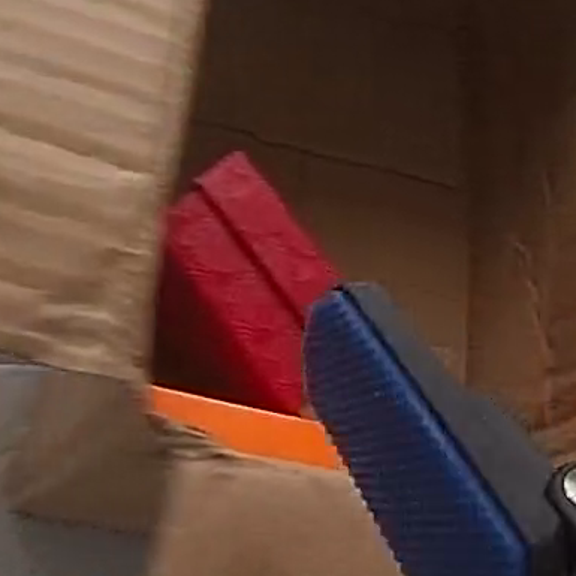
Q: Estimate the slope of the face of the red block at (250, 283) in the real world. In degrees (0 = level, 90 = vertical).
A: 9 deg
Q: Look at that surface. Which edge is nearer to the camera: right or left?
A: left
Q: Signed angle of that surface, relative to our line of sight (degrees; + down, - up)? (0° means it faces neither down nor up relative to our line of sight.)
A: -16
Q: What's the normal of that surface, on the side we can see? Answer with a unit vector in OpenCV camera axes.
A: x=0.31, y=-0.26, z=-0.91
